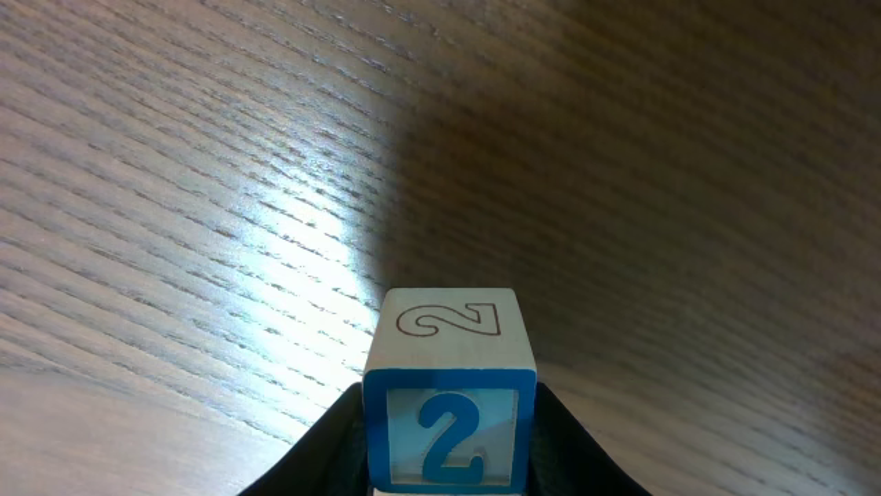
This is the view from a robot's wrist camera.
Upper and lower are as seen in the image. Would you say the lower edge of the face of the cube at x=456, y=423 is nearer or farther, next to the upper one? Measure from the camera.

Farther

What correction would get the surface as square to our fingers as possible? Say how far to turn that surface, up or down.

Turn it down by 9°

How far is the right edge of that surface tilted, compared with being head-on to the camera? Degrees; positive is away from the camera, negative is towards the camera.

-1

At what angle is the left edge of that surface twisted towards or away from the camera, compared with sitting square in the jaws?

Away by 2°

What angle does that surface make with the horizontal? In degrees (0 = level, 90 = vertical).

5°

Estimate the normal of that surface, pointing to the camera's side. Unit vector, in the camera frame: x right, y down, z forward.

(-0.04, 0.28, -0.96)

